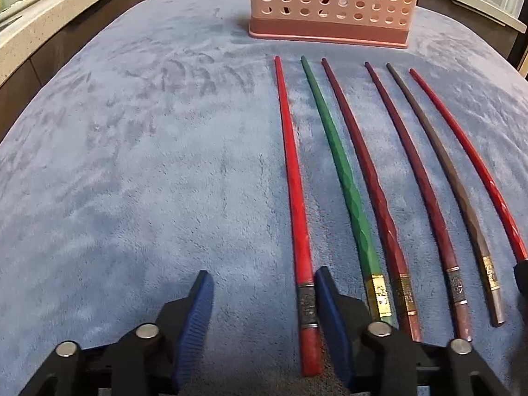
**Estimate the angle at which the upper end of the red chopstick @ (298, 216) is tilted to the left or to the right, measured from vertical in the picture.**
6° left

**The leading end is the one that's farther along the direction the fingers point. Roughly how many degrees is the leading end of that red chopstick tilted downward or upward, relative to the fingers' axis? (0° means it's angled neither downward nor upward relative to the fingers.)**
41° up

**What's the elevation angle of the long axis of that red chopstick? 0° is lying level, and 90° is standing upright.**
0°

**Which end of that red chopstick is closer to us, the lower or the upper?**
lower

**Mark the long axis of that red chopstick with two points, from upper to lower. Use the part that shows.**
(276, 56) and (311, 376)

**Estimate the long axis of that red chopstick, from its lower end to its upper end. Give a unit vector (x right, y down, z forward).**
x=-0.03, y=-0.82, z=0.57

